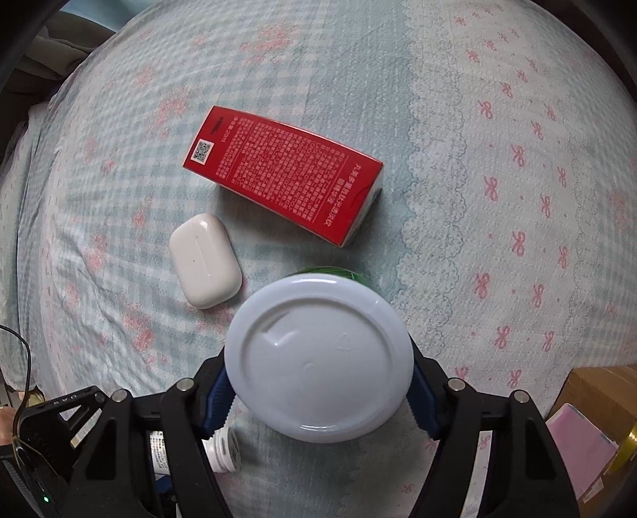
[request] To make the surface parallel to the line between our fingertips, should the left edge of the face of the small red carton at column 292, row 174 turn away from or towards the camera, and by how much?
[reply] Turn it towards the camera by 14 degrees.
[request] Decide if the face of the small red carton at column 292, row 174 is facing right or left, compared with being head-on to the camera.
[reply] Left.
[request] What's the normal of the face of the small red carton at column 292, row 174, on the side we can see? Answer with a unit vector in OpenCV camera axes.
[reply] [-0.24, 0.09, -0.97]
